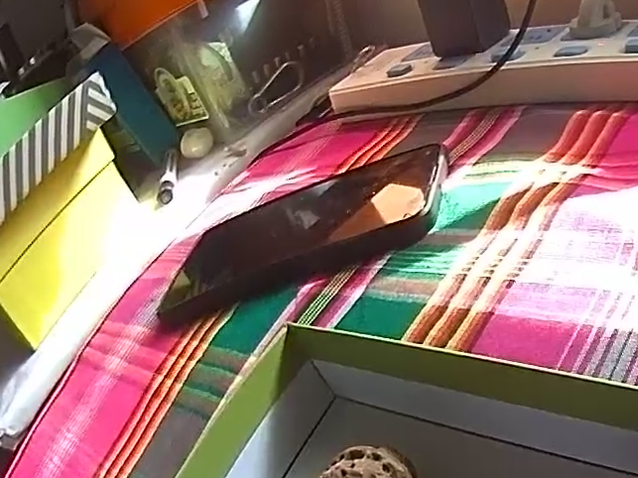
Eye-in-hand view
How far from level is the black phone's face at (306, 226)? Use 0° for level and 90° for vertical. 1°
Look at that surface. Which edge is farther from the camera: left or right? left
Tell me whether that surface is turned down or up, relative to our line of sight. up
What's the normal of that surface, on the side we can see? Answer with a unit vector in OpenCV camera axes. [-0.46, -0.77, -0.43]
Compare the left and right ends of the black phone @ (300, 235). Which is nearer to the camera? right
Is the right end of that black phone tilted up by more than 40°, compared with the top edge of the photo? no
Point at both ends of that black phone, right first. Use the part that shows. (454, 182) and (153, 302)
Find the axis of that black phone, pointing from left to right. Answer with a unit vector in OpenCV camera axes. [0.86, -0.28, -0.42]
